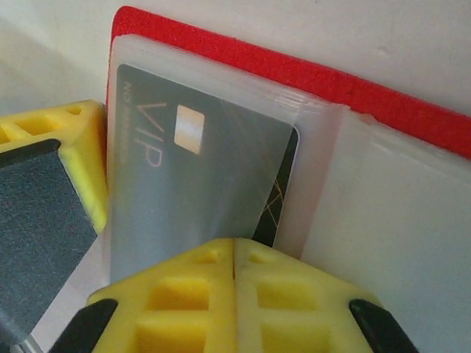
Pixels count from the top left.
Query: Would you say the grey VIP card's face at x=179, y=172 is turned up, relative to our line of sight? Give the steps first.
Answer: Normal (right, down, forward): [-0.50, 0.31, -0.81]
Result: No.
